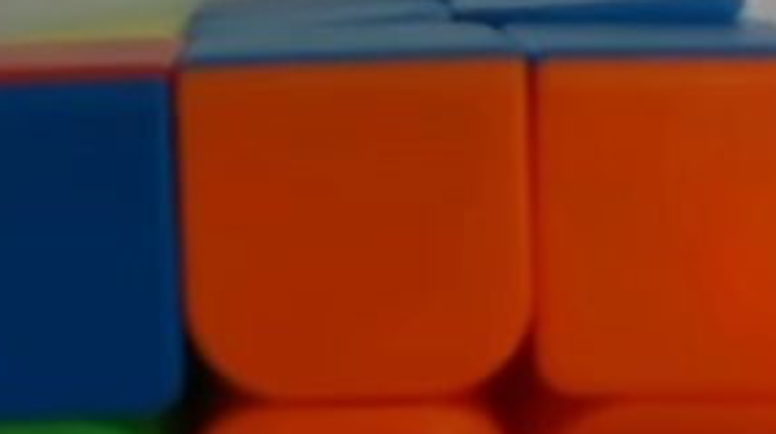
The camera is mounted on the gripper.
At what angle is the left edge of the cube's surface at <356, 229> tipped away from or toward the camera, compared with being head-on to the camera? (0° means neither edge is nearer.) Away from the camera by 1 deg
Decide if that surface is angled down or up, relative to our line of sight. Down
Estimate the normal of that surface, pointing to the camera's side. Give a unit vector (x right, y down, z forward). [0.00, 0.19, -0.98]
